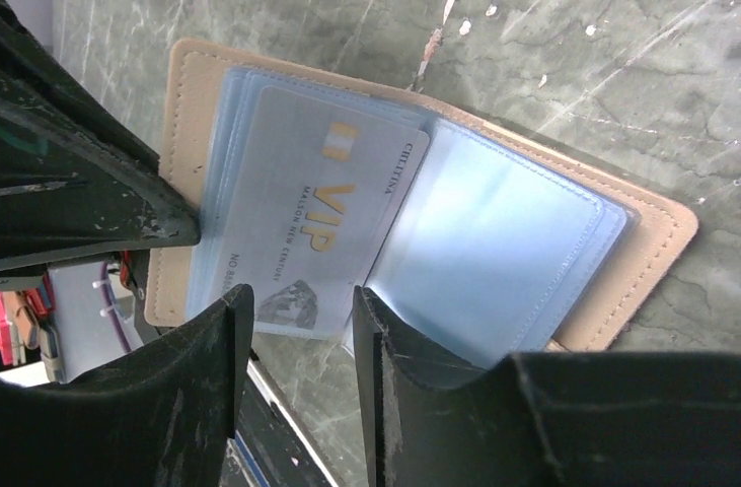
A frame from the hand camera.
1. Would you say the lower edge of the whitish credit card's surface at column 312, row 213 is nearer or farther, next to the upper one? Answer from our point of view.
farther
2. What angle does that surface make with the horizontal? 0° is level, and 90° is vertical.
61 degrees
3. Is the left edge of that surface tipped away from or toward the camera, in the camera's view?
toward
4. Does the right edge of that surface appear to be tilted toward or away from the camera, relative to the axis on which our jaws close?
away
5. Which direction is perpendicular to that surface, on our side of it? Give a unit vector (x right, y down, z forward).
x=0.26, y=0.54, z=-0.80
